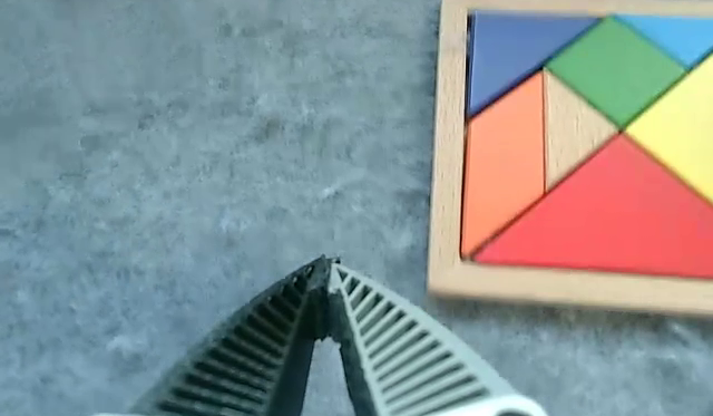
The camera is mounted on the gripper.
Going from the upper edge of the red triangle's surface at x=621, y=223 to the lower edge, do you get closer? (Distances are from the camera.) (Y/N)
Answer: Y
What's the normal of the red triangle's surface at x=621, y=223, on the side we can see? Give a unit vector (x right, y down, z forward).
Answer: x=-0.07, y=-0.37, z=-0.93
